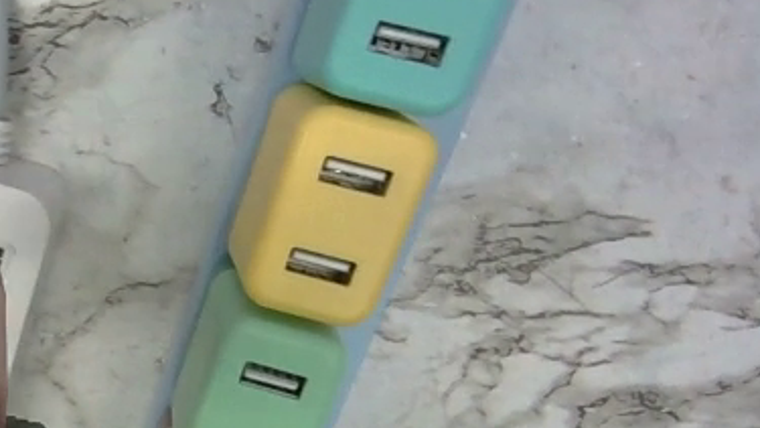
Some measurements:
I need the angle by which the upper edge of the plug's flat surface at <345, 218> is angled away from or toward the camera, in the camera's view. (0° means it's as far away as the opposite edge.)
toward the camera by 14 degrees
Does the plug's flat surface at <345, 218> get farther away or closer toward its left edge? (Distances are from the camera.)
closer
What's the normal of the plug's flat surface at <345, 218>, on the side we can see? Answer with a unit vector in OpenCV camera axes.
[0.18, 0.23, -0.96]
